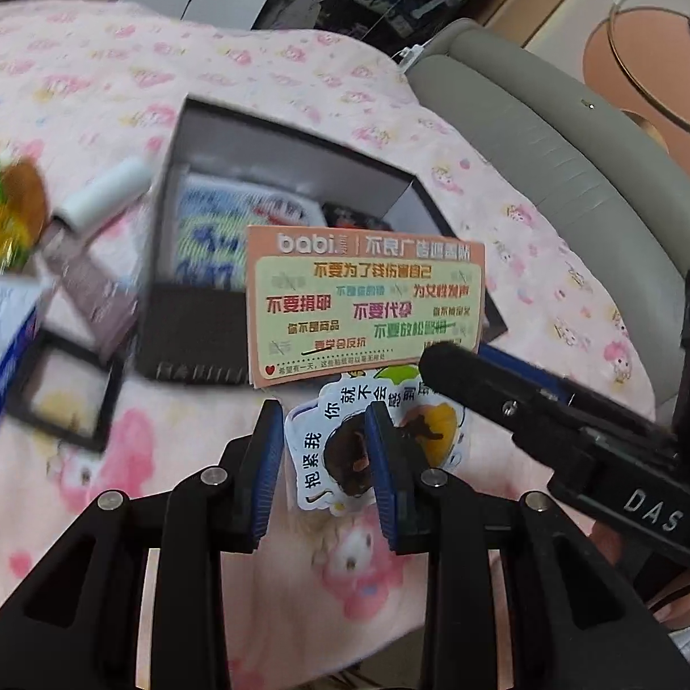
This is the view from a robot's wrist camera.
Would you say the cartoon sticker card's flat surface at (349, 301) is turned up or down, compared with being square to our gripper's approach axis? Up
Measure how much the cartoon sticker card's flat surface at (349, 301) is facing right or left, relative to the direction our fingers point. Right by 23 degrees
